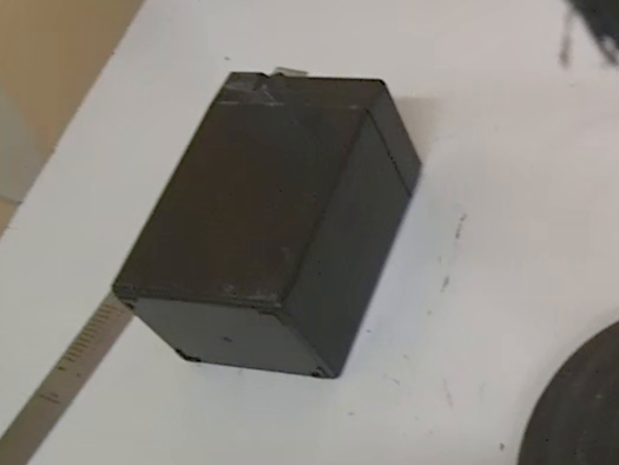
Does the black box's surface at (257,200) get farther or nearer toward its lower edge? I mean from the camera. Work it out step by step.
Normal (right, down, forward): (-0.46, -0.61, -0.65)
Result: Nearer
